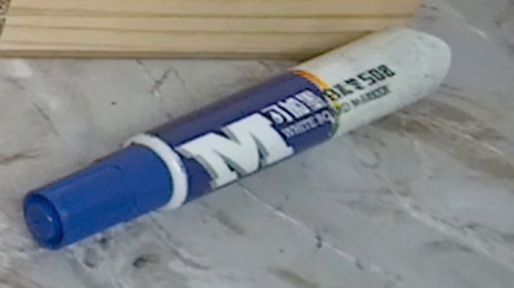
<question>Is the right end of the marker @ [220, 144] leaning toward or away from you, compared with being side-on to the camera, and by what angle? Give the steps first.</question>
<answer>Ends: right [448, 44]; left [29, 227]
Axis, left to right (right, down, forward): (0.67, -0.35, 0.65)
Result: 41° away from me</answer>
